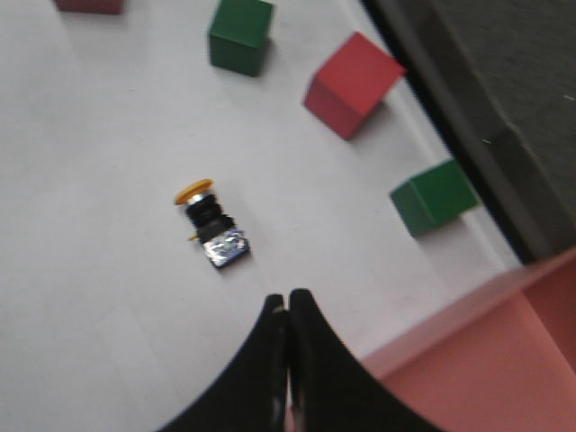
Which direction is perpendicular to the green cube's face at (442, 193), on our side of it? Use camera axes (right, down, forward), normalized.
x=0.07, y=-0.14, z=-0.99
